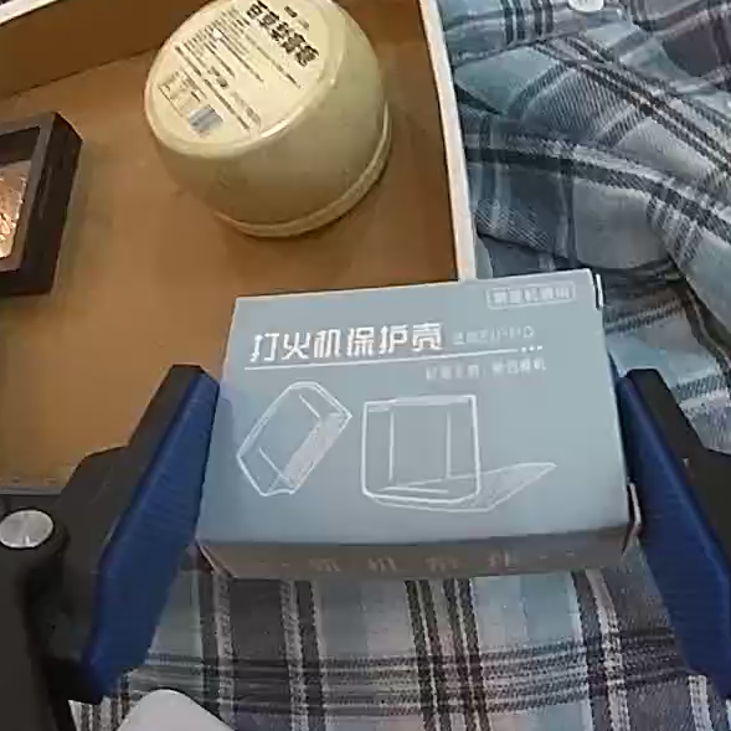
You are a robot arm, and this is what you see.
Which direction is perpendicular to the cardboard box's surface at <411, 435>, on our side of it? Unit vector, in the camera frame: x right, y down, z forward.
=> (-0.21, -0.44, -0.87)
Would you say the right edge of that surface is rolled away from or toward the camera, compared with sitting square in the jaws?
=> Toward.
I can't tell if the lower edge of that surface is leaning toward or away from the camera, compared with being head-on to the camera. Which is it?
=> Toward.
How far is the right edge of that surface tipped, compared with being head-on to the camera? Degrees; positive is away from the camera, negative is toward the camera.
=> -10
